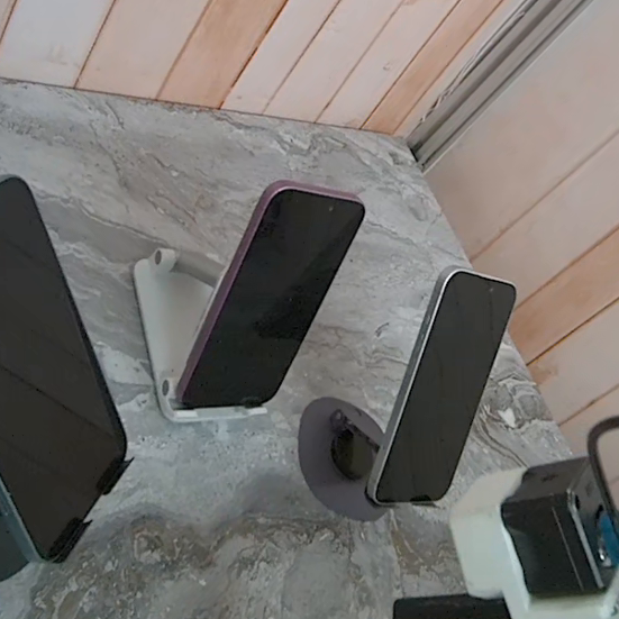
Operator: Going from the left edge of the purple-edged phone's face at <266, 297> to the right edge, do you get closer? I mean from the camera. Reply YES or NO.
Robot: NO
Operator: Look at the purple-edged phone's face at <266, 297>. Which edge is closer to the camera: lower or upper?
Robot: Upper
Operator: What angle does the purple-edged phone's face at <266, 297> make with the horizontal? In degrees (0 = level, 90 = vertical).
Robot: 69°
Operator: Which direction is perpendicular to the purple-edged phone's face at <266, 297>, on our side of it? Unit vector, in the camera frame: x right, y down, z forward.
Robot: [0.49, 0.61, -0.62]
